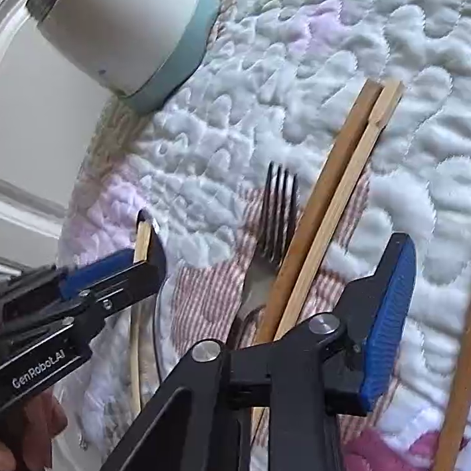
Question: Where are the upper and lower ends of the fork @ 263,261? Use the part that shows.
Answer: 293,170 and 239,352

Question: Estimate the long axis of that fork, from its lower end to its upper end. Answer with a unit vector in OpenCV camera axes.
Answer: (0.33, -0.94, -0.12)

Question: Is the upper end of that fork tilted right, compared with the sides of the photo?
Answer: yes

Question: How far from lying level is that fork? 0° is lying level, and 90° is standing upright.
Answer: 0 degrees

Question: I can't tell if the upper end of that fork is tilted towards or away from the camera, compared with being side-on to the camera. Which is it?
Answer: towards

